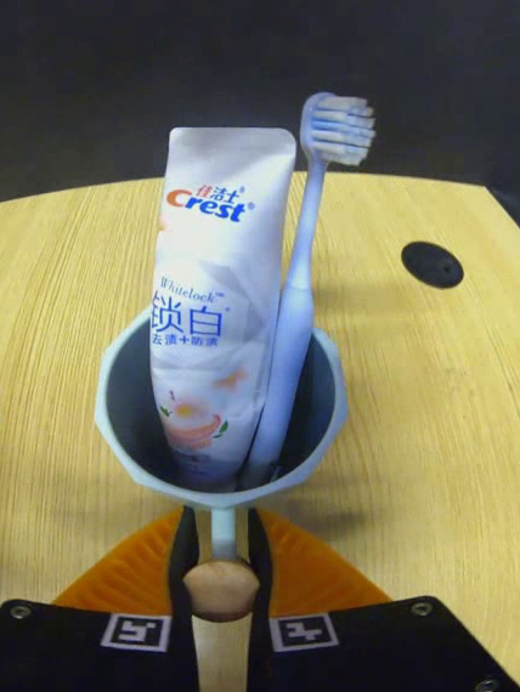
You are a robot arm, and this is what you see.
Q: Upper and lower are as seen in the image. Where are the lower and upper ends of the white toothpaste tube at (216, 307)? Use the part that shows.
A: (204, 491) and (229, 124)
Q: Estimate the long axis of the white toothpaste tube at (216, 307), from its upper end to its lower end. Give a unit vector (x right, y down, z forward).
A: x=-0.10, y=0.90, z=0.42
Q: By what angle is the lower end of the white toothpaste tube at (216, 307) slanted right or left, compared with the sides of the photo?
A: 4° left
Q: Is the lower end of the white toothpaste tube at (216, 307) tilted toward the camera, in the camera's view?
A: No
